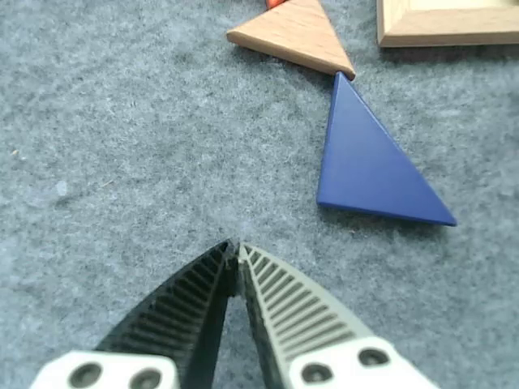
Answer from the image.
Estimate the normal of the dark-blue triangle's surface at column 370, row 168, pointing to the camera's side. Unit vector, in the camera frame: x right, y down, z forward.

x=-0.06, y=-0.09, z=-0.99

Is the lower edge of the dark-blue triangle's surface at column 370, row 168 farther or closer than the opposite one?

Closer.

